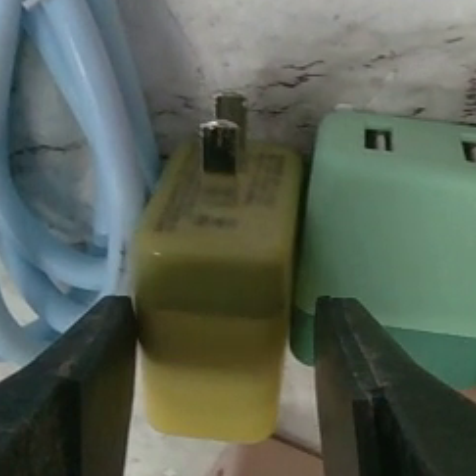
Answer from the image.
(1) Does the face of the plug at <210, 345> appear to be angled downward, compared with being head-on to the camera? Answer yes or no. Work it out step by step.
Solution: Normal (right, down, forward): x=-0.11, y=0.52, z=-0.85
Result: Yes.
